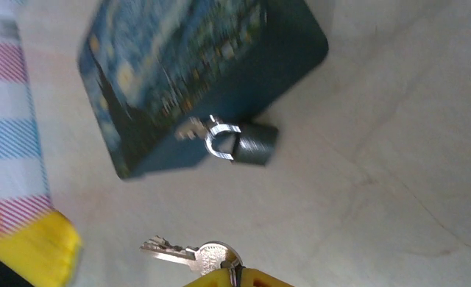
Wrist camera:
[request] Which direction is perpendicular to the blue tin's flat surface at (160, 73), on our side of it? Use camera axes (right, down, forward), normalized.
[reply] x=-0.65, y=0.05, z=-0.76
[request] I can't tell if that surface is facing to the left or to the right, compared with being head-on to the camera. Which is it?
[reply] to the left
